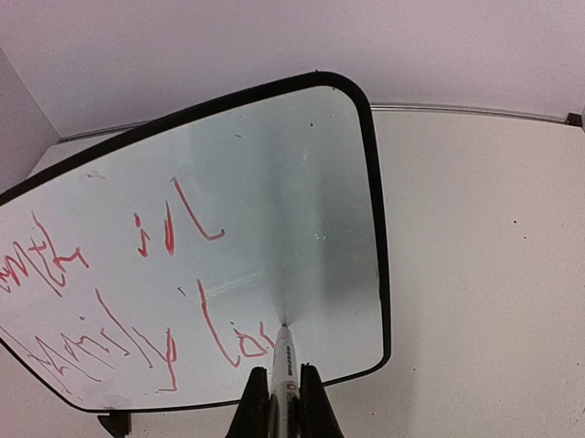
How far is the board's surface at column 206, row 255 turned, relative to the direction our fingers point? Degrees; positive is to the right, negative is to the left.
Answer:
7
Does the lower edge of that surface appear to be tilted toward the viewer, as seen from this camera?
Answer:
No
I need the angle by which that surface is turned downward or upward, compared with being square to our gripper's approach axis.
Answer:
Downward by 4 degrees
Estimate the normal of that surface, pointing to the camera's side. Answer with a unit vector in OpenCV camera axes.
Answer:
x=0.13, y=0.50, z=-0.85
